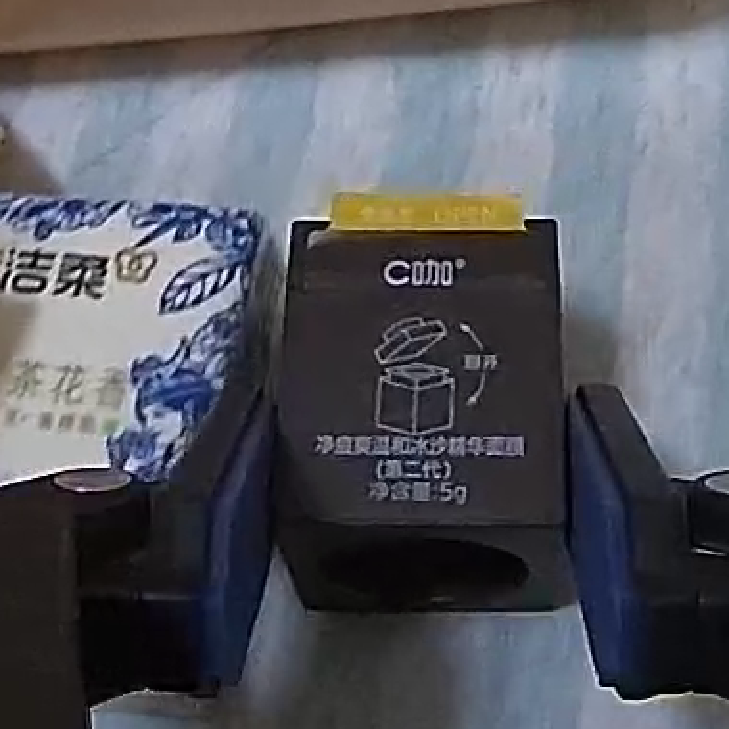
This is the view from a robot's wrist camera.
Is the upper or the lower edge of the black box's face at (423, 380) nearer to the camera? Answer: lower
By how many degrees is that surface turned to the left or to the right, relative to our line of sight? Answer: 4° left
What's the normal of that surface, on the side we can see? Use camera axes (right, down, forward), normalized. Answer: (-0.10, -0.47, -0.88)
